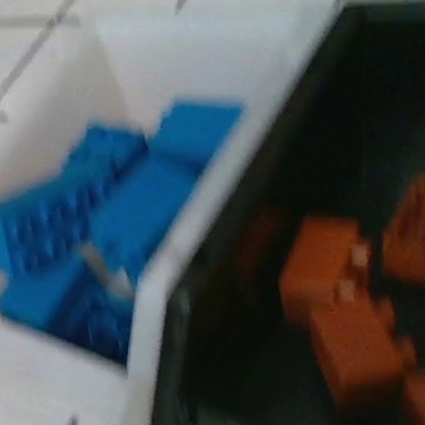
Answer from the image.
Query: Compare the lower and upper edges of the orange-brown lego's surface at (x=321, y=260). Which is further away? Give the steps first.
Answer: Normal (right, down, forward): x=-0.19, y=-0.65, z=-0.73
Result: Upper.
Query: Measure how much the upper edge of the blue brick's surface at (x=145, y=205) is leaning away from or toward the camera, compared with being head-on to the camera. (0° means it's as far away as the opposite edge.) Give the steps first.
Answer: Normal (right, down, forward): x=-0.20, y=-0.64, z=-0.74
Result: Away by 43 degrees.
